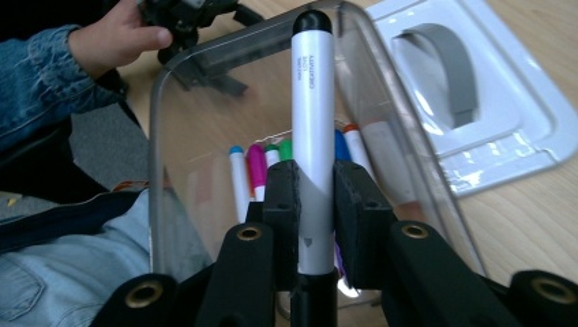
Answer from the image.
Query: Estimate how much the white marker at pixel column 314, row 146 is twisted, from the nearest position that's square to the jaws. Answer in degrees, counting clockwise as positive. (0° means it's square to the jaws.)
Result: 0
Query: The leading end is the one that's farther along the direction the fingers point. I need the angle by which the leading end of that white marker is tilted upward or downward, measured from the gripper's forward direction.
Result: up by 69°
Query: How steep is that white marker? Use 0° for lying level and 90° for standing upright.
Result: 18°
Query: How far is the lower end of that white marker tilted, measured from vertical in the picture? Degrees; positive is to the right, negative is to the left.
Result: 0
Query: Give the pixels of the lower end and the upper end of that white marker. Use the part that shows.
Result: column 315, row 274 and column 313, row 11
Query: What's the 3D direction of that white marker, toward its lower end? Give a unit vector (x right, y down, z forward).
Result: (0.00, 1.00, -0.05)
